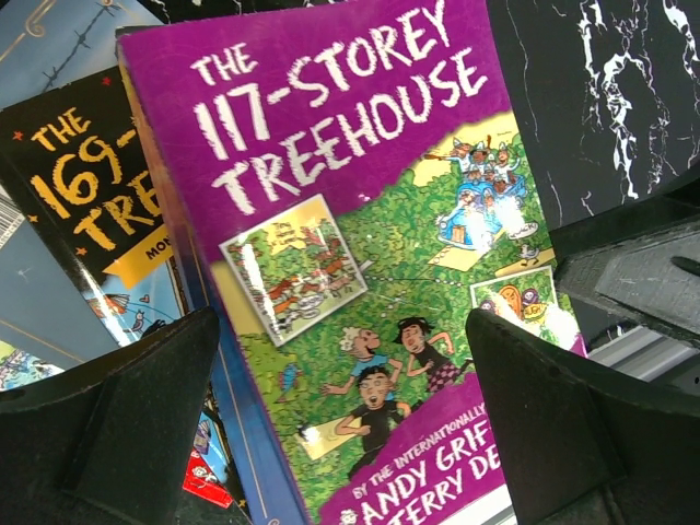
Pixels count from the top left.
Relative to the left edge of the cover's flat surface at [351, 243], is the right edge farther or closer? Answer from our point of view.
farther
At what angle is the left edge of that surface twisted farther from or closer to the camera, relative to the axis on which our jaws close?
20° closer
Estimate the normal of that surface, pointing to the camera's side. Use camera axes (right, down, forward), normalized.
(0.34, 0.03, -0.94)
